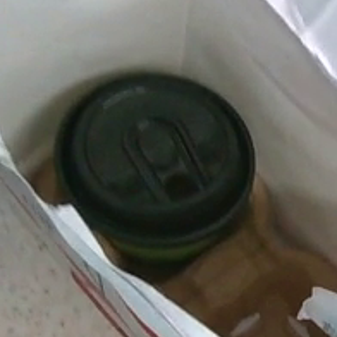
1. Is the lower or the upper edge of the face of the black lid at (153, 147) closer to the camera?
lower
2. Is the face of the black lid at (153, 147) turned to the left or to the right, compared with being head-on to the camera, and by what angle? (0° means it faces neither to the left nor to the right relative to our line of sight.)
0°
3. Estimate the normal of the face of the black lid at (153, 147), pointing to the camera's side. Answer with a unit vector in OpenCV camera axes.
x=0.02, y=-0.32, z=-0.95
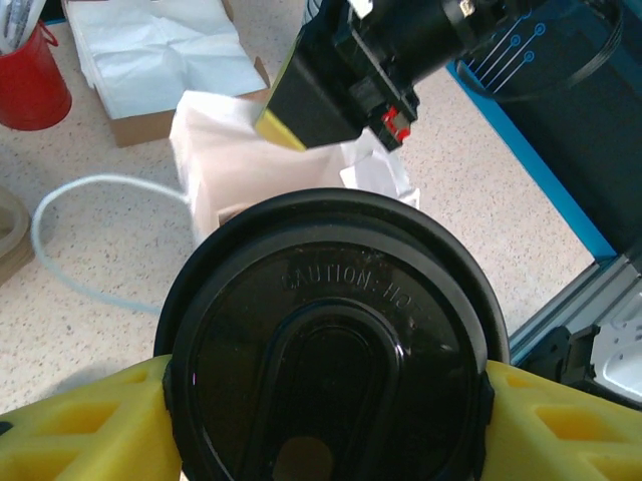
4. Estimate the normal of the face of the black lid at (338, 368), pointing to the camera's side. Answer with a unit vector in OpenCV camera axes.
x=-0.02, y=0.00, z=-1.00
